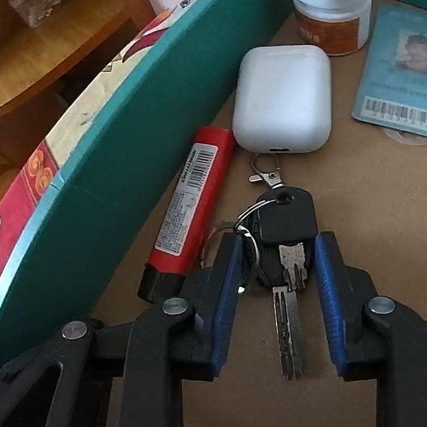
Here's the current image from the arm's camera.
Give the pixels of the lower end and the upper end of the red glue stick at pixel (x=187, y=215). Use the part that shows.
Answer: (x=157, y=304) and (x=221, y=126)
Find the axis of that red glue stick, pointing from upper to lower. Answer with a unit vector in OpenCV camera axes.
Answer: x=-0.32, y=0.93, z=-0.17
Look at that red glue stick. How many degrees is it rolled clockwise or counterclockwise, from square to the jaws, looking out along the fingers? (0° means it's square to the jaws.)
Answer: Clockwise by 20 deg.
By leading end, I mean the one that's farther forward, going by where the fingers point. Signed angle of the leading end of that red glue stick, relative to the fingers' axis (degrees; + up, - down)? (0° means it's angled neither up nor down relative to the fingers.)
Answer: 52
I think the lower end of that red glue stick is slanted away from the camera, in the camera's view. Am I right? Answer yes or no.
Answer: No.
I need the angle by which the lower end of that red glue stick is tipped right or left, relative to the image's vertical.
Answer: Left by 20 deg.
